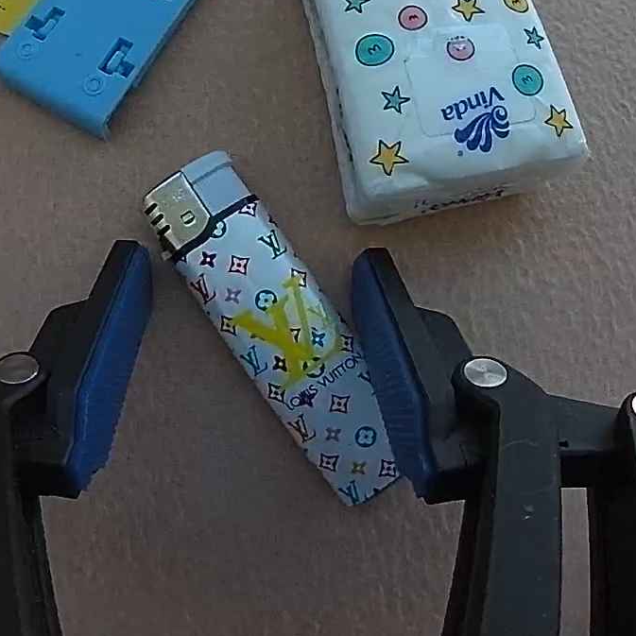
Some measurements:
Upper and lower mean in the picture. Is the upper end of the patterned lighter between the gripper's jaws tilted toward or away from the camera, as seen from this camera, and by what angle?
Toward by 4°
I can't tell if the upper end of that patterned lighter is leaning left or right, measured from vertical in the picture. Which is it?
Left
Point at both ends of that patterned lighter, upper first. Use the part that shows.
186,166 and 383,492
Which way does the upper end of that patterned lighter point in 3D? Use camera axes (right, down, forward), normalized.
[-0.51, -0.86, -0.07]
